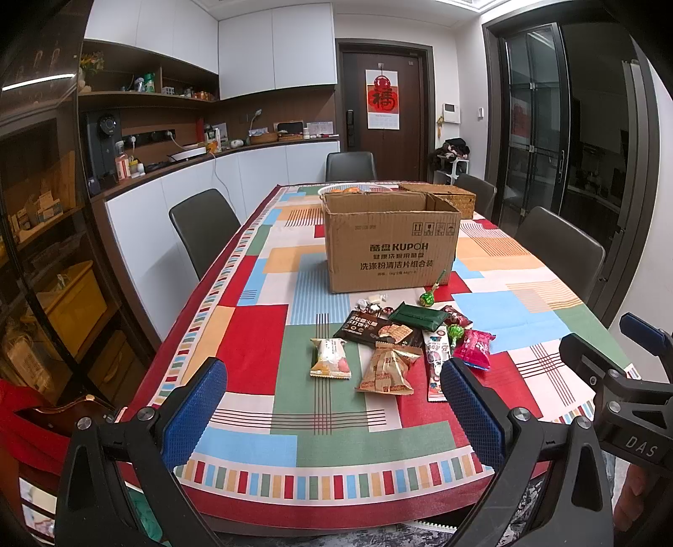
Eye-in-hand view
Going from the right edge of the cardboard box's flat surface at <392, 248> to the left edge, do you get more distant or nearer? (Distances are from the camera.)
Nearer.
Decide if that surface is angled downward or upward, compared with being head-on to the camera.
Downward.
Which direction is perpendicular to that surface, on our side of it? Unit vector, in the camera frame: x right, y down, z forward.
x=0.07, y=0.53, z=-0.84
